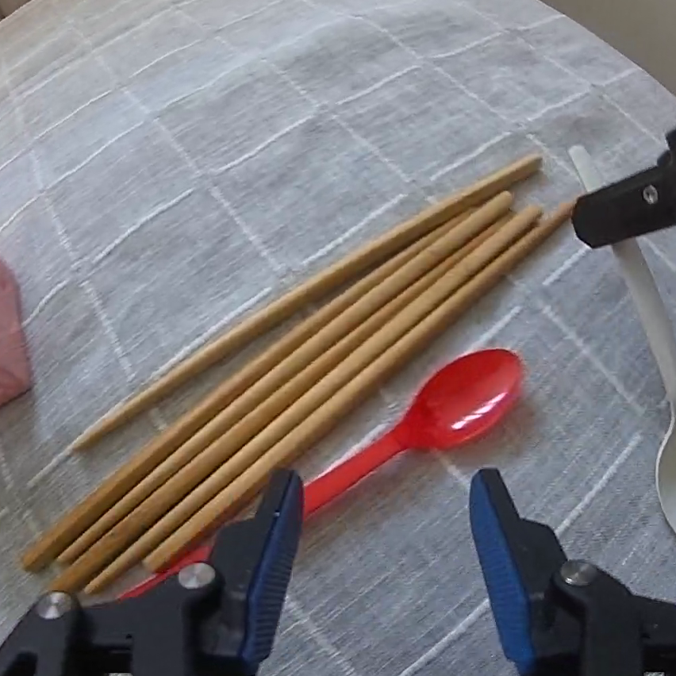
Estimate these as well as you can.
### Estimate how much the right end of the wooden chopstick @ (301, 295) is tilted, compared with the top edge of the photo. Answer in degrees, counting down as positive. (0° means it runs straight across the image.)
-32

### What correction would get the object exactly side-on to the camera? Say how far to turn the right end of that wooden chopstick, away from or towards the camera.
turn it 12 deg towards the camera

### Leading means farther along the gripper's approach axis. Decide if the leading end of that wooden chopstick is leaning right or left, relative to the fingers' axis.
right

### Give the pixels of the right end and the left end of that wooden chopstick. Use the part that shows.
(541, 158) and (74, 451)

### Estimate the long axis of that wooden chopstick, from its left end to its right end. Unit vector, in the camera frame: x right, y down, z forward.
(0.83, -0.54, 0.17)

